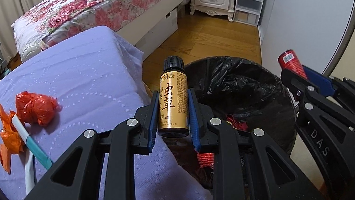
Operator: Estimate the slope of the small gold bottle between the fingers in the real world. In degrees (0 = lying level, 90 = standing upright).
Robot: 4 degrees
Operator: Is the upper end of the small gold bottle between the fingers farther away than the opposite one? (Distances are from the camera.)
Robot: yes
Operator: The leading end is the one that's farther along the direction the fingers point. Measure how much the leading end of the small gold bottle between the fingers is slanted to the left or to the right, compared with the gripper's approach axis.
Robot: 2 degrees to the right
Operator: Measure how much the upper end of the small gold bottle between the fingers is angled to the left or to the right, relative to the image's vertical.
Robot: 1 degree to the right
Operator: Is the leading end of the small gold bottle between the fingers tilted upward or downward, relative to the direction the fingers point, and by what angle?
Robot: 31 degrees upward
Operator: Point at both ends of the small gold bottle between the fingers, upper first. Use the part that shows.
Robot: column 174, row 55 and column 172, row 137
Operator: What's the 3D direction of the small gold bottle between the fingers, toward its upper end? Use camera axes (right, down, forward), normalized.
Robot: (0.00, -0.89, 0.46)
